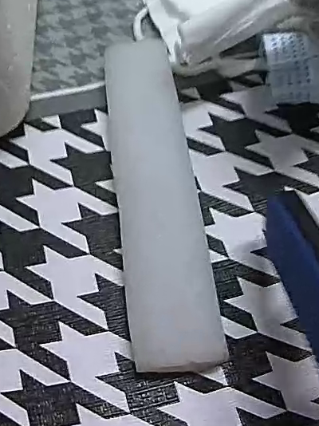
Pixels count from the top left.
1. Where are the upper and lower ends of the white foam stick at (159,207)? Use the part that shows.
(132,40) and (183,372)
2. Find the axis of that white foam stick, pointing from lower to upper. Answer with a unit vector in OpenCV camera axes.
[-0.14, -0.88, 0.46]
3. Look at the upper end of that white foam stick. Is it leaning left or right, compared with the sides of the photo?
Left
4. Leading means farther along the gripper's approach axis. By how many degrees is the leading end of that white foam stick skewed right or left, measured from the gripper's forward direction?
5 degrees left
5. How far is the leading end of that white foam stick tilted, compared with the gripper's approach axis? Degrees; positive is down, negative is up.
-29
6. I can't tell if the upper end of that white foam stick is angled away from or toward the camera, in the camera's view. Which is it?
Away from the camera
